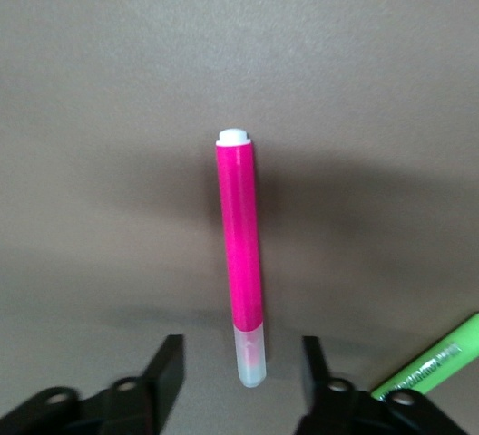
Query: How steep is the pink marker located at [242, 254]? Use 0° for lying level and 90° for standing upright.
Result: 2 degrees
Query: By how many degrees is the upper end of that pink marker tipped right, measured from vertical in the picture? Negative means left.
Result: -4
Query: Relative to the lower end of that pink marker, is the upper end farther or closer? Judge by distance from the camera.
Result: closer
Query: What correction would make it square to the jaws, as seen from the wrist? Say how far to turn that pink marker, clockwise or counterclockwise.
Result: turn it 2 degrees clockwise
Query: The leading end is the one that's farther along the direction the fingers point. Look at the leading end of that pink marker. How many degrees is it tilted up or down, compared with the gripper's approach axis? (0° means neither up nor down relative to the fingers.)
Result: 74 degrees down
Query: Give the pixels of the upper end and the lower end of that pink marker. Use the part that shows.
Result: [232, 128] and [253, 387]
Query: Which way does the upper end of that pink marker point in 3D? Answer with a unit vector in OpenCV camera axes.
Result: (-0.07, -0.93, -0.35)
